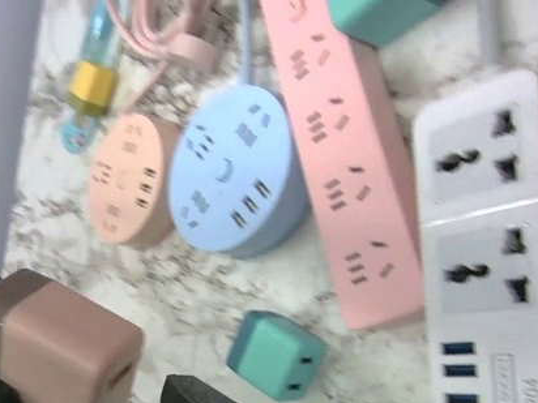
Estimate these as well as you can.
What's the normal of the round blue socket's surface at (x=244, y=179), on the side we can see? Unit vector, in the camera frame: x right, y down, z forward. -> [-0.66, -0.17, -0.73]
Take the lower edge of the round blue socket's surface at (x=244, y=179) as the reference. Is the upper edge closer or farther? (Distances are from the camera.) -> Farther
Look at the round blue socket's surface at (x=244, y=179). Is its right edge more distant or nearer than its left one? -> Nearer
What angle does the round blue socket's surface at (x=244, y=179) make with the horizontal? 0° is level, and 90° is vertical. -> 2°
